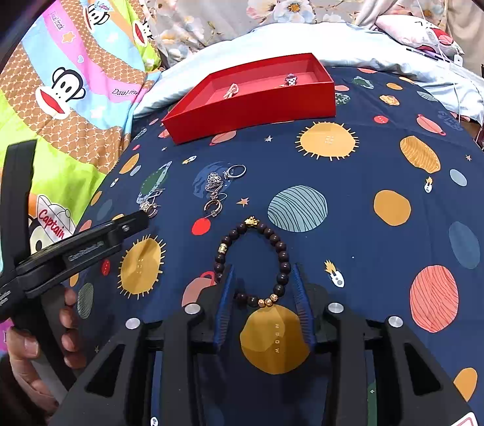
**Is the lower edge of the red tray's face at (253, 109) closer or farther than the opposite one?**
Farther.

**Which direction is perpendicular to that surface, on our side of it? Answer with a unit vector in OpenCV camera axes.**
x=-0.13, y=0.84, z=-0.53

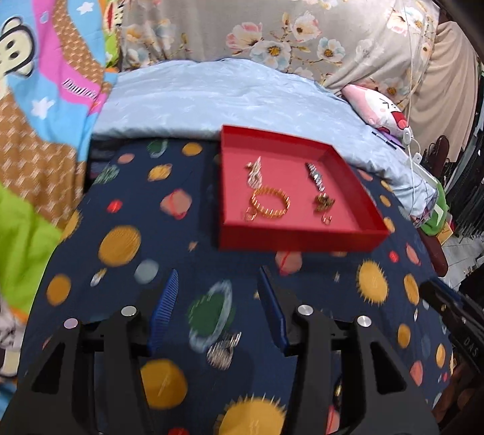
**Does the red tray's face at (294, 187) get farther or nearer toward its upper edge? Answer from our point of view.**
Farther.

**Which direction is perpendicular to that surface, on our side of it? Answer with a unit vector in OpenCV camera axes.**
x=0.20, y=-0.65, z=-0.73

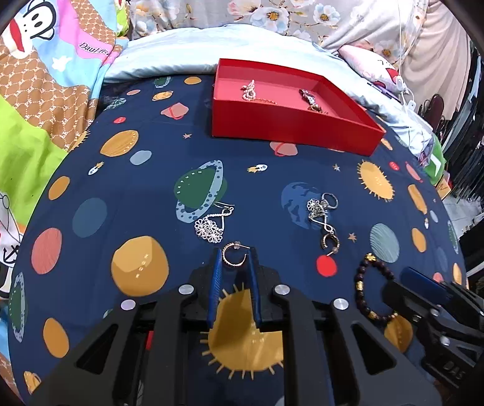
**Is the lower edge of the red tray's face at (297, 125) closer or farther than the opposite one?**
Farther.

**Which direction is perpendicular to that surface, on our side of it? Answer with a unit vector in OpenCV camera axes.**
x=0.06, y=0.83, z=-0.55

